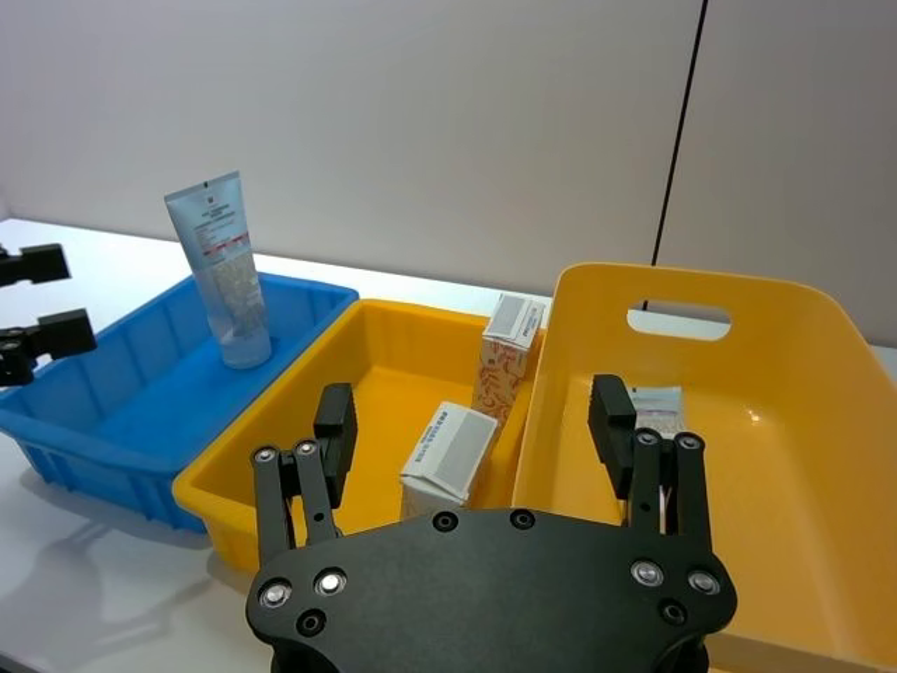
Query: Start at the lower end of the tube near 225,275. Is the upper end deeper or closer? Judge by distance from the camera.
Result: Closer.
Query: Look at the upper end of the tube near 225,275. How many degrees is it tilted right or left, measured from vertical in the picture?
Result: 16° left.
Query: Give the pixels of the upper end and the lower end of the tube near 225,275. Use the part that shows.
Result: 198,177 and 251,367
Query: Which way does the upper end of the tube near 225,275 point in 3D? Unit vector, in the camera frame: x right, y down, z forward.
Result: x=0.01, y=-0.79, z=-0.62
